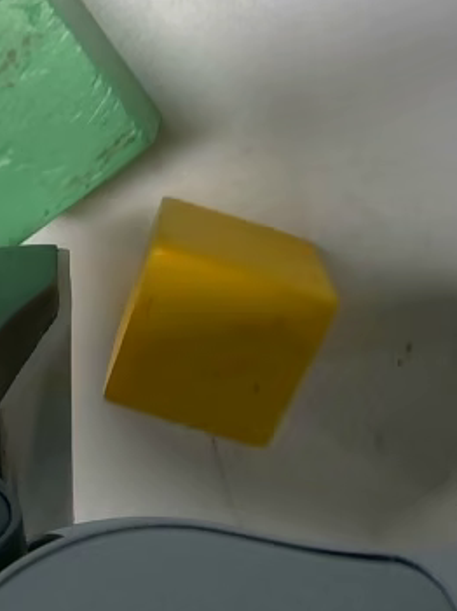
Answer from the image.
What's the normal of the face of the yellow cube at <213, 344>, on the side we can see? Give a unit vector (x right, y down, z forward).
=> x=0.03, y=0.37, z=-0.93
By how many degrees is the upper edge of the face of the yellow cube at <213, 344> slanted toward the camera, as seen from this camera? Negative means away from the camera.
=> 25
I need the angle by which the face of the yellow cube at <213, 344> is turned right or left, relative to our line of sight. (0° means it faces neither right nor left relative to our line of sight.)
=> right by 1 degree
